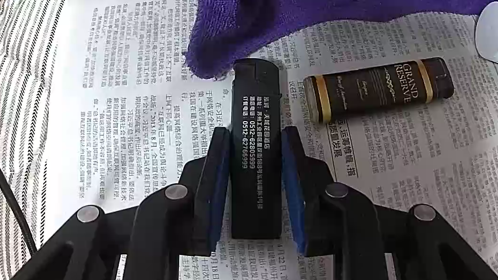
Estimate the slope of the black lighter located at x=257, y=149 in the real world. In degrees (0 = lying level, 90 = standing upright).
2 deg.

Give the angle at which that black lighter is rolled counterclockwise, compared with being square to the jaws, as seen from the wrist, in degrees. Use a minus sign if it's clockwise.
1

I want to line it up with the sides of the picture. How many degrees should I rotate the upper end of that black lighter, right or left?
Turn it 1 deg right.

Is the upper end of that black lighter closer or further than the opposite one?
Further.

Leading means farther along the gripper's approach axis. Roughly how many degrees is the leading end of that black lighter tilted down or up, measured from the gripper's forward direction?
48 deg up.

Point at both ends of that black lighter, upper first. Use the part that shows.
x=255, y=58 and x=259, y=239

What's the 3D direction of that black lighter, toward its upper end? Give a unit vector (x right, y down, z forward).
(-0.01, -0.98, 0.20)

